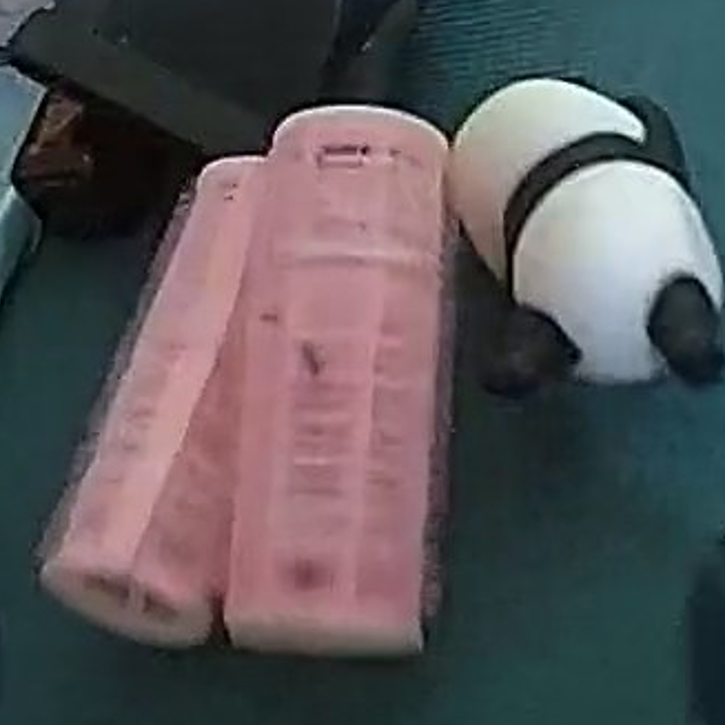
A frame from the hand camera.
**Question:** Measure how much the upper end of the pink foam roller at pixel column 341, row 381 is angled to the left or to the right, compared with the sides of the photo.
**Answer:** right by 2 degrees

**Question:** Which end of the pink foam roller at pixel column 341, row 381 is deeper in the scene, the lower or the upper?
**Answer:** upper

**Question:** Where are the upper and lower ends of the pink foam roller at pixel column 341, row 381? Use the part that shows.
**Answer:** column 351, row 106 and column 330, row 654

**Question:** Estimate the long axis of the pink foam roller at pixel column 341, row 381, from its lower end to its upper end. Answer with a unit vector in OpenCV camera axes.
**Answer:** [0.03, -0.95, 0.31]

